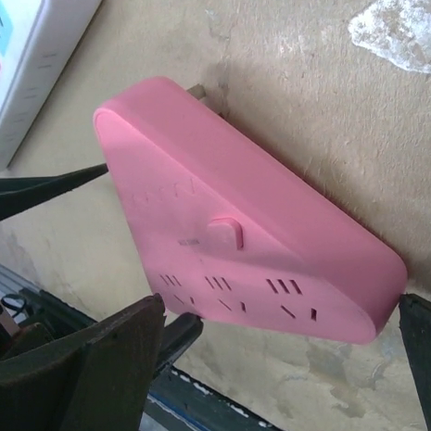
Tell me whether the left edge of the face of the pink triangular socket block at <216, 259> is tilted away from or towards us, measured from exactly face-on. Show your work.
Normal (right, down, forward): x=-0.64, y=0.57, z=-0.52
Result: Away from us.
